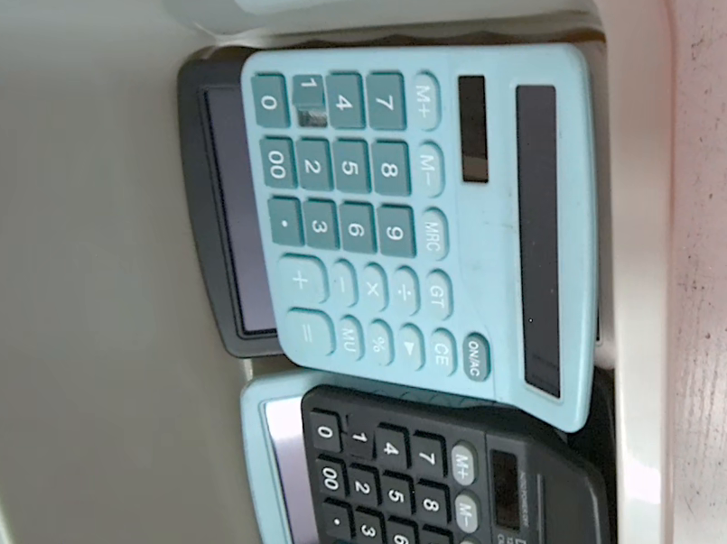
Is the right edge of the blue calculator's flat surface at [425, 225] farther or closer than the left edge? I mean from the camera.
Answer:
Closer
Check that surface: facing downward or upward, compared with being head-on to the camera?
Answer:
Down
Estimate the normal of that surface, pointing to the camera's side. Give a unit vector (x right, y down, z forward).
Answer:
[-0.63, 0.29, -0.72]
